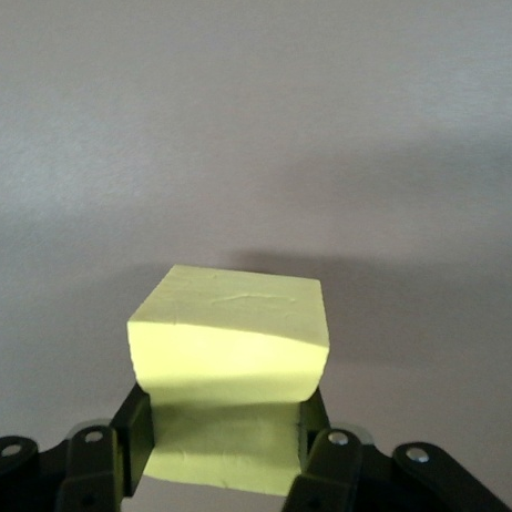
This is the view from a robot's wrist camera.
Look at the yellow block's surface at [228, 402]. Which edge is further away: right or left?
Left.
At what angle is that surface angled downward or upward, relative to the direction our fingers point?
Down by 10 degrees.
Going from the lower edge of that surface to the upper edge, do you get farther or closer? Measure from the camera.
Closer.
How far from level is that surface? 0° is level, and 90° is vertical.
4 degrees.
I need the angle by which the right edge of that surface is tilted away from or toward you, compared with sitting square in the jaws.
Toward by 5 degrees.
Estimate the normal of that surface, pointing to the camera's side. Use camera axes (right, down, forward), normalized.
x=-0.07, y=0.27, z=-0.96
